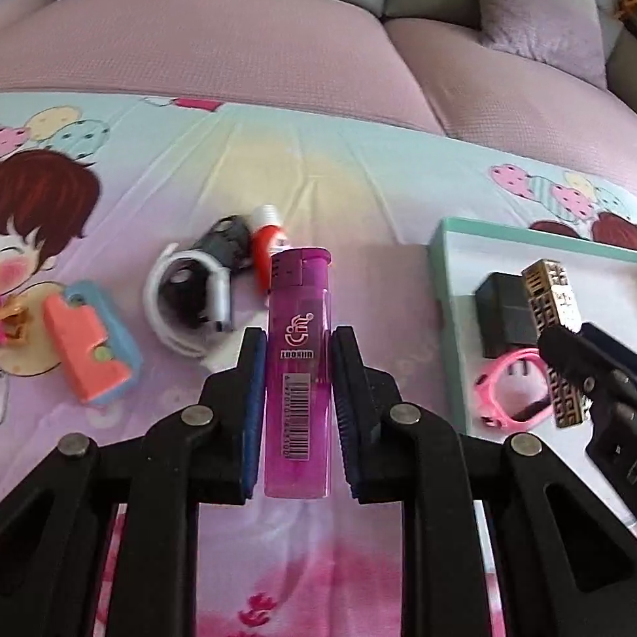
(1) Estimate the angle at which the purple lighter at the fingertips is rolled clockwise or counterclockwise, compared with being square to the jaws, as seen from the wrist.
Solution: Clockwise by 1 degree
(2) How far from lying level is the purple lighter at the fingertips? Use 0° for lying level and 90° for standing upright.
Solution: 17 degrees
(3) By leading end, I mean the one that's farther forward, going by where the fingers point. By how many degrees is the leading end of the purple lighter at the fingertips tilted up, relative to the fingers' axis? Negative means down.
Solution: 50
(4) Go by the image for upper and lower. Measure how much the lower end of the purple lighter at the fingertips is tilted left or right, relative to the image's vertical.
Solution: Left by 1 degree
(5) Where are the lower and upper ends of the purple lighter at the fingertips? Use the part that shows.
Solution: (x=294, y=498) and (x=299, y=248)
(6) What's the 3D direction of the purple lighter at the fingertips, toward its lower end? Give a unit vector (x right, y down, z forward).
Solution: (0.00, 0.98, -0.22)
